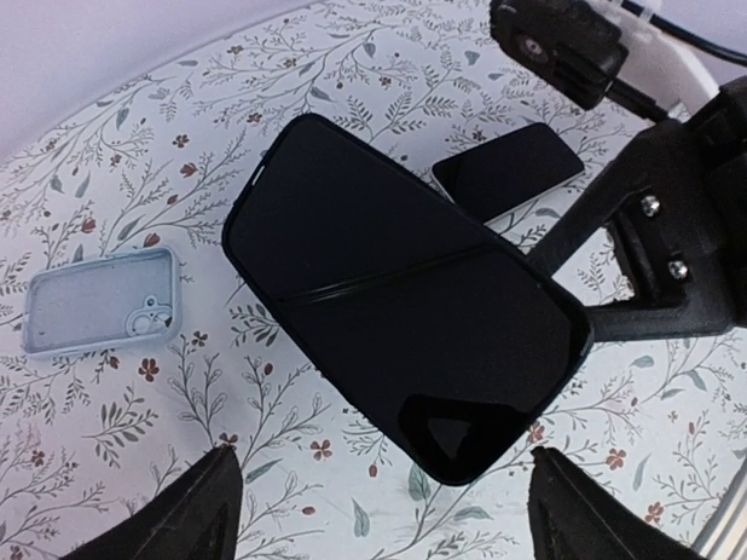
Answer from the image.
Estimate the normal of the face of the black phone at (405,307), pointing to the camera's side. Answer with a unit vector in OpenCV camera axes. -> x=-0.48, y=-0.11, z=-0.87
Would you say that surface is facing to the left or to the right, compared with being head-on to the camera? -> to the left
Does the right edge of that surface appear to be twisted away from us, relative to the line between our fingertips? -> no
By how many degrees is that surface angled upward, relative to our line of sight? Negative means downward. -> 3
